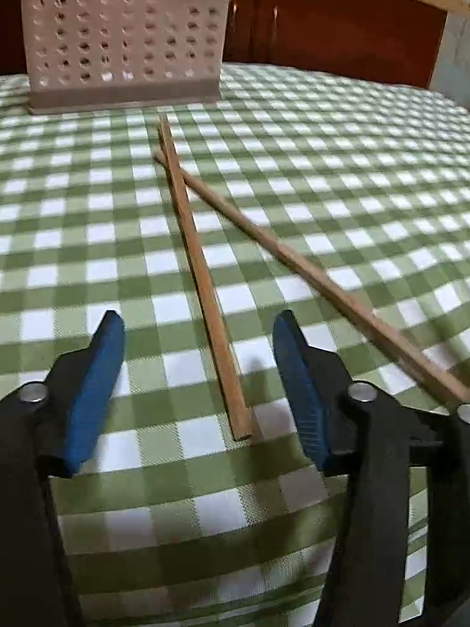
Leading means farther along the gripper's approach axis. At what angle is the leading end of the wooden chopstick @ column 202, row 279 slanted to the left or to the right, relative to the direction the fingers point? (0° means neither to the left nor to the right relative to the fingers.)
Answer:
12° to the left.
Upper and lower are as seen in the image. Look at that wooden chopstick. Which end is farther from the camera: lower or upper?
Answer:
The upper end.
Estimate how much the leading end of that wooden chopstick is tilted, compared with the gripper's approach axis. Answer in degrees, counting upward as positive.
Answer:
26
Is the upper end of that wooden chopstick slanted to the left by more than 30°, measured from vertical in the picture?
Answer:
No.
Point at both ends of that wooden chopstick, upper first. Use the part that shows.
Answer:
column 160, row 118 and column 244, row 438
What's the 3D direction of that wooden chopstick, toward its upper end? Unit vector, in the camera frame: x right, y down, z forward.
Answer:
[-0.25, -0.80, 0.54]
